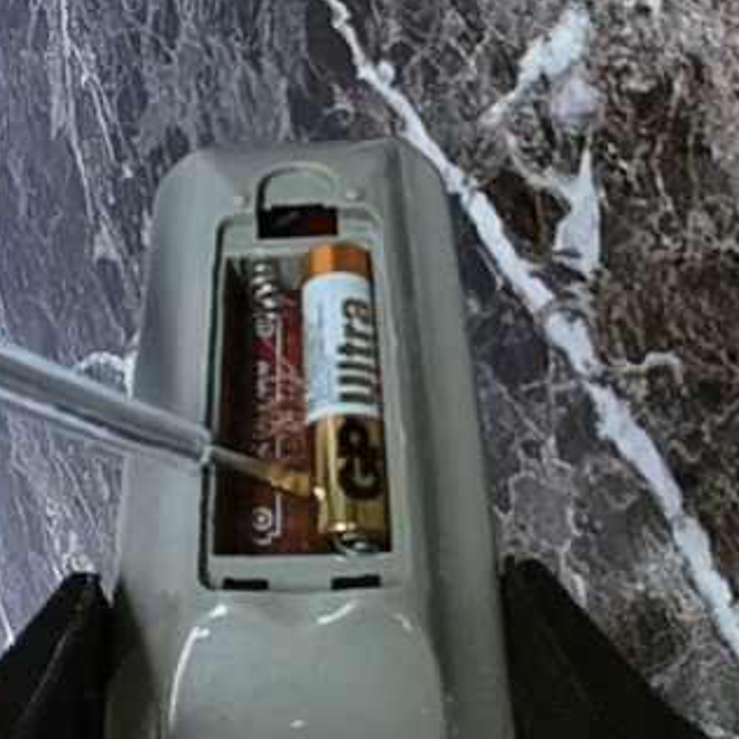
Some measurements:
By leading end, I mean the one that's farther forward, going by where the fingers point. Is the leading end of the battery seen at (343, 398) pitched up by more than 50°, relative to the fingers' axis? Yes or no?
No

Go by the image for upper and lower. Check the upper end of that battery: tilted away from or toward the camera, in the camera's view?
Away from the camera

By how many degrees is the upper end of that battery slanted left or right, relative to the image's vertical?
Left by 4°

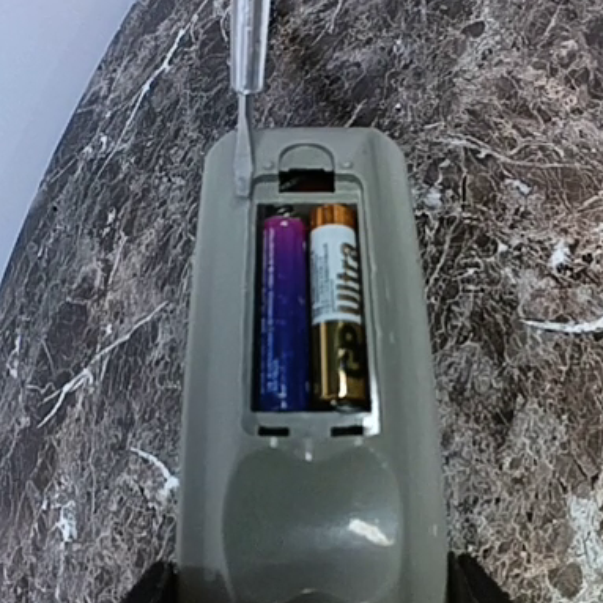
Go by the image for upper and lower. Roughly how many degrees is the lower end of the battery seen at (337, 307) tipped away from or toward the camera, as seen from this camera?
Toward the camera by 27°

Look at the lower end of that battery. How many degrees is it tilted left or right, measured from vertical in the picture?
Right by 3°

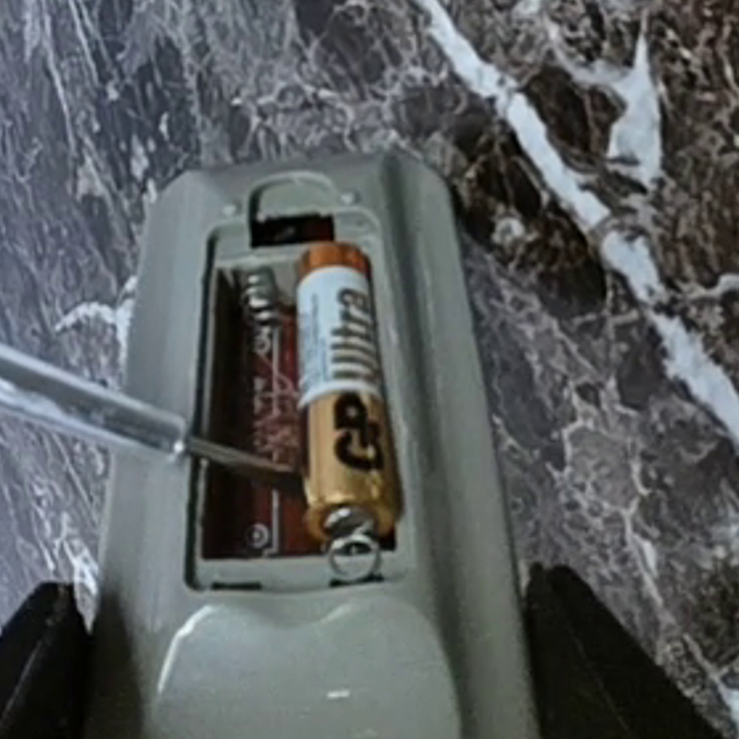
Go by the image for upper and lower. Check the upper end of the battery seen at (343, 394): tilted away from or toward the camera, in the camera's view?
Away from the camera

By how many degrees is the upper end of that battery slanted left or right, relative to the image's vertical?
Left by 5°

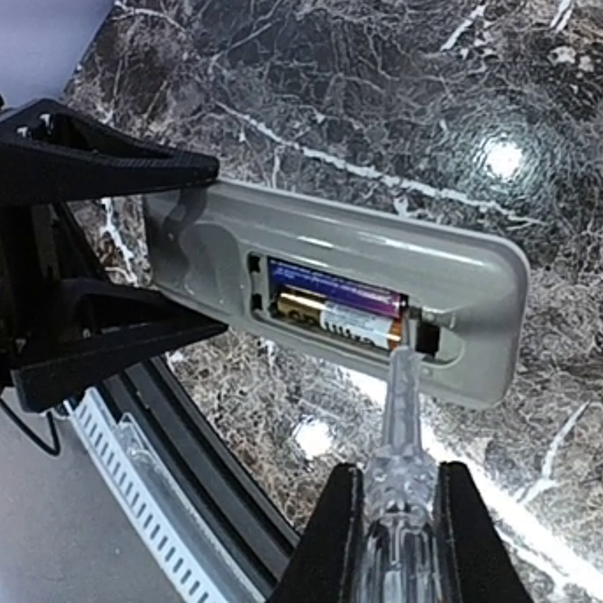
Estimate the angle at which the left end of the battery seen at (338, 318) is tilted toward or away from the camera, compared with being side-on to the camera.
Away from the camera by 26°

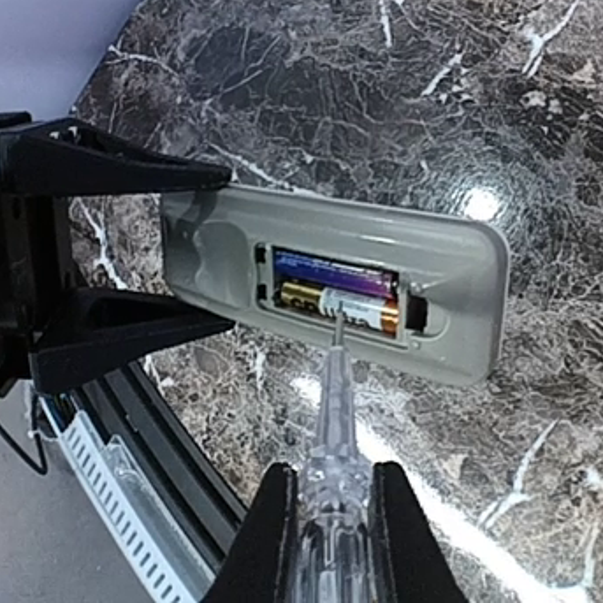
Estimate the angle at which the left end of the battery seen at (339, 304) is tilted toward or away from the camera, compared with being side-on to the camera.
Away from the camera by 30°

